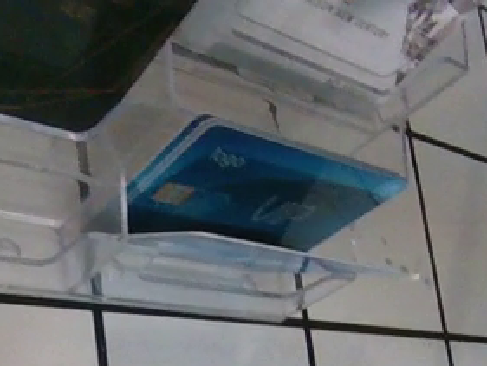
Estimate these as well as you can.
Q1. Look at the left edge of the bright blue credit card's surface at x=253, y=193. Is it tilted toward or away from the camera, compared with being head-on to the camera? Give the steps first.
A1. Normal (right, down, forward): (0.33, 0.79, -0.52)
Result: Toward

